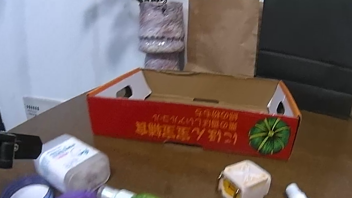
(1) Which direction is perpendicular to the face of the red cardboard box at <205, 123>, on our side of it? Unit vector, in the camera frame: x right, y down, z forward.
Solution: [-0.26, 0.34, -0.90]
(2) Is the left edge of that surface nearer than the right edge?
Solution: No
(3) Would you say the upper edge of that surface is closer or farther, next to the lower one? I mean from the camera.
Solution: Closer
